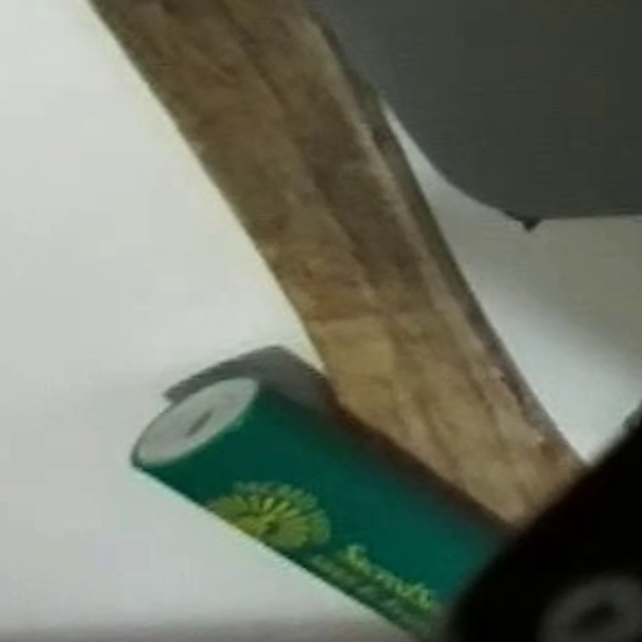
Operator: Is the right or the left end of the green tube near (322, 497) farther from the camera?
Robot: Right.
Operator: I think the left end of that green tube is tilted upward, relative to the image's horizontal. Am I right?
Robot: Yes.
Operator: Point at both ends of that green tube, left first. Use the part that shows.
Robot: (166, 404) and (473, 586)
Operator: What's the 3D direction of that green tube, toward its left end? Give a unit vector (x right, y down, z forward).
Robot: (-0.73, -0.57, -0.38)
